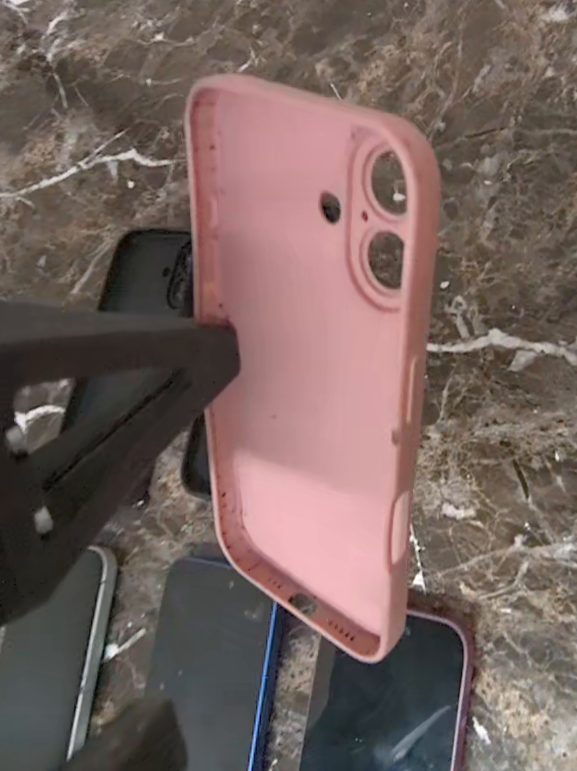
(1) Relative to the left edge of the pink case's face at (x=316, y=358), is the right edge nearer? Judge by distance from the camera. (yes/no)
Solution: Yes
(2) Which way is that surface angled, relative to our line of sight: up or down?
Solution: Down
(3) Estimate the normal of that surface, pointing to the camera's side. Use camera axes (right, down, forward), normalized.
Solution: x=-0.70, y=0.35, z=-0.62
